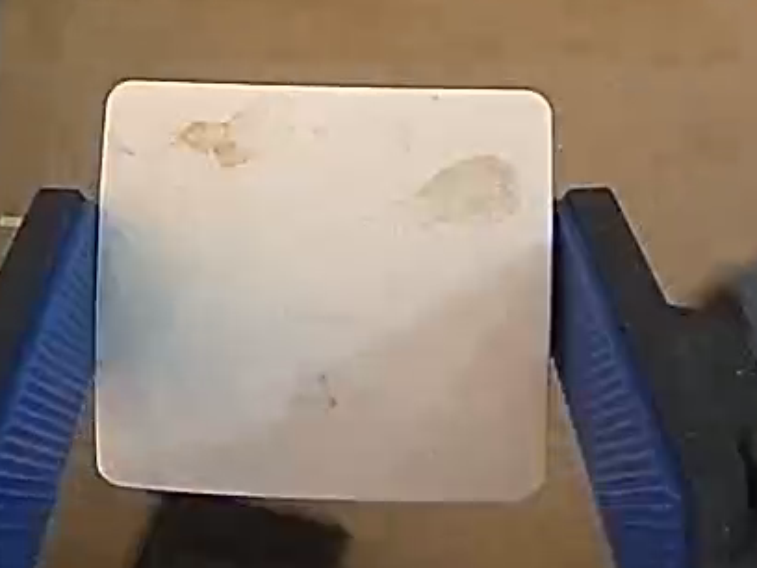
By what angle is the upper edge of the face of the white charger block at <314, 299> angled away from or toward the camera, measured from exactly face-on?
5° toward the camera
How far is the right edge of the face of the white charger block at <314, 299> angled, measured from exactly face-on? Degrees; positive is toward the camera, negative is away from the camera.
6
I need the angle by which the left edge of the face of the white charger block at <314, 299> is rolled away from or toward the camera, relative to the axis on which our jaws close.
6° away from the camera
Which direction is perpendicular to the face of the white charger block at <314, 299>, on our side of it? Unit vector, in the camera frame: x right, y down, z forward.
[-0.04, 0.07, -1.00]
